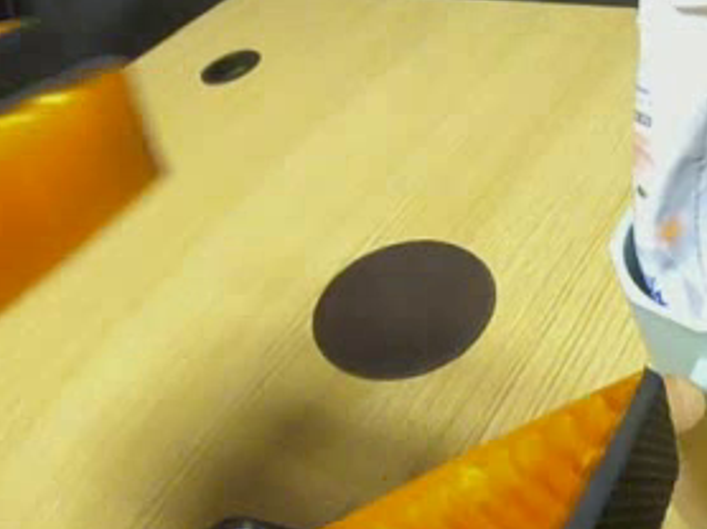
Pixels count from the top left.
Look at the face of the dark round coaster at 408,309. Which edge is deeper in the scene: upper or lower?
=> upper
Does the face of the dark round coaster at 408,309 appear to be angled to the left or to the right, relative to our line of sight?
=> left
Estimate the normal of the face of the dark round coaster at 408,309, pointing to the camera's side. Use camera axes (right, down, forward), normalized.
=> (-0.37, -0.66, -0.65)
